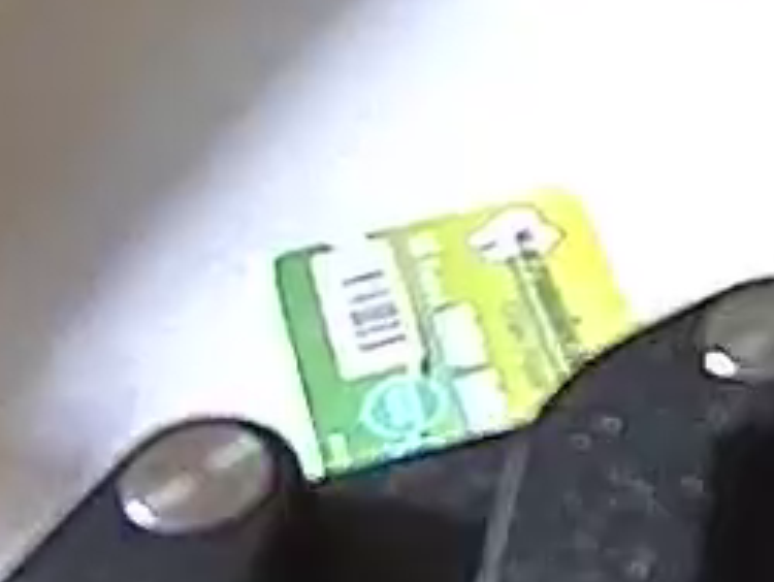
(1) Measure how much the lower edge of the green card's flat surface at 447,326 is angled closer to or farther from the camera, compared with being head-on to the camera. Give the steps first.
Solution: Normal (right, down, forward): (-0.23, -0.74, -0.63)
Result: closer by 48 degrees
